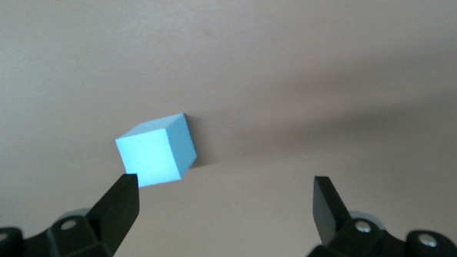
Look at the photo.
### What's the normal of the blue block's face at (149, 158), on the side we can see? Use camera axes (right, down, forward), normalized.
(-0.21, 0.27, -0.94)

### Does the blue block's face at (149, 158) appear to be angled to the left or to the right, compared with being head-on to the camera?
Left.

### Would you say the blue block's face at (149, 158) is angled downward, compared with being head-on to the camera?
Yep.

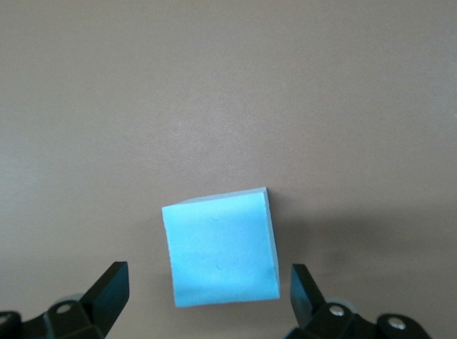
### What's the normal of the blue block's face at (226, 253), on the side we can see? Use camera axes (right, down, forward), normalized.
(-0.18, -0.08, -0.98)

